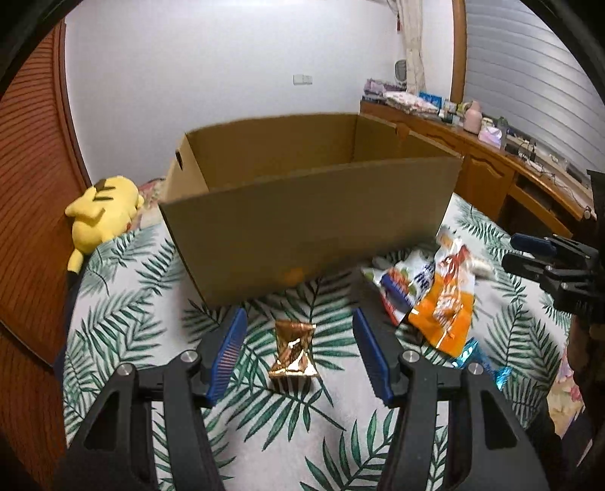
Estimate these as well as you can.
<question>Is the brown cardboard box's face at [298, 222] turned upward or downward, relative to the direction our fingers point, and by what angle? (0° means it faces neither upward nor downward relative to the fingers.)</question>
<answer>30° downward.</answer>
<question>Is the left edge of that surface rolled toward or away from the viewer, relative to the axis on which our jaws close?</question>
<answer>Toward the viewer.</answer>
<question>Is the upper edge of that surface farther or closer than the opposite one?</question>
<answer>Closer.</answer>
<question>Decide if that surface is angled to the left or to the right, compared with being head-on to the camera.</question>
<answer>To the right.</answer>
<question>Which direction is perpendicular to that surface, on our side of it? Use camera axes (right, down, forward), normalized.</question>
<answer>[0.38, 0.65, -0.66]</answer>
